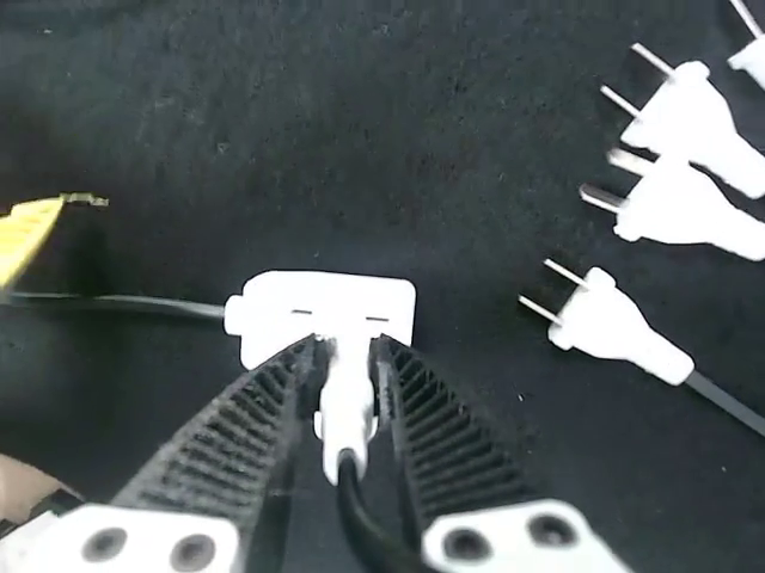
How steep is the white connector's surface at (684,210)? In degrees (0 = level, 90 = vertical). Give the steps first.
Normal (right, down, forward): x=-0.10, y=0.21, z=-0.97
Up: x=-0.08, y=0.21, z=-0.97
Result: 1°.

